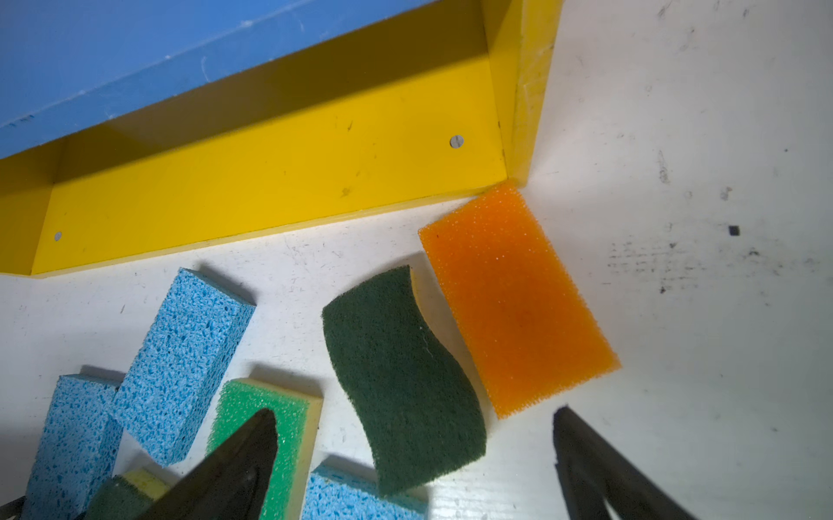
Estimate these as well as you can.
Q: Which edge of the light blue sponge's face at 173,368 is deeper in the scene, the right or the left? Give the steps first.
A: Normal (right, down, forward): [-0.26, -0.21, -0.94]
Result: Left.
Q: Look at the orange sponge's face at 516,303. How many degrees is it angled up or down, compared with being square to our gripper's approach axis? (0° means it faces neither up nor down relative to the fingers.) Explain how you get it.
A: Normal (right, down, forward): [-0.28, -0.21, -0.94]
Fingers: [-0.01, -0.46, 0.89]
Result: 40 degrees up.
